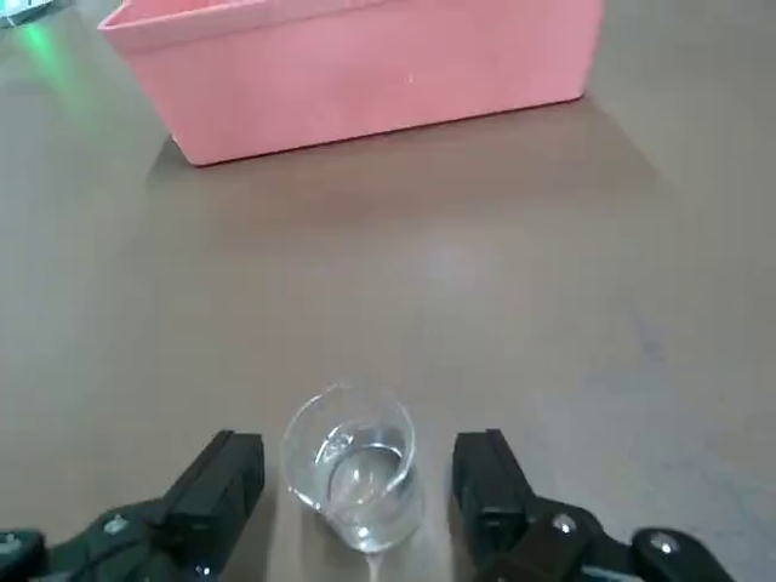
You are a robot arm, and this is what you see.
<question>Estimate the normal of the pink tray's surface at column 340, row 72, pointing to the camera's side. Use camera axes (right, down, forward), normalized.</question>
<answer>x=0.08, y=0.78, z=-0.62</answer>
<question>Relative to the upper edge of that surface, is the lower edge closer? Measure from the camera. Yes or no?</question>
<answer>No.</answer>
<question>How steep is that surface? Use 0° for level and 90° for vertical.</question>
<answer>85°.</answer>
